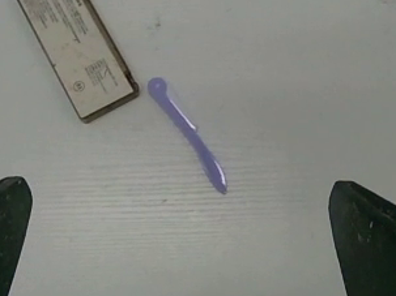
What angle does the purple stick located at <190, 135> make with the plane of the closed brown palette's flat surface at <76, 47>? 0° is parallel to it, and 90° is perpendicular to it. 0 deg
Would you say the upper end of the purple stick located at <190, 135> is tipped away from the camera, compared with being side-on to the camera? yes
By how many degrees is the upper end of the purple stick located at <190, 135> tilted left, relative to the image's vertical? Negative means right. 35
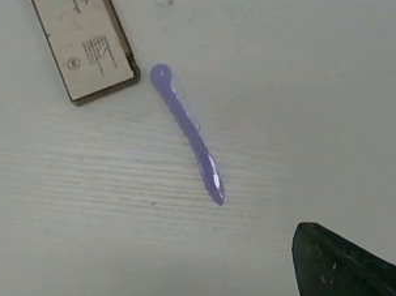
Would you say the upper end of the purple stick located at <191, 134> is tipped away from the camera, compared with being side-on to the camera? yes
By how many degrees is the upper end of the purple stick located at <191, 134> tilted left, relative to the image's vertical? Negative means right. 28
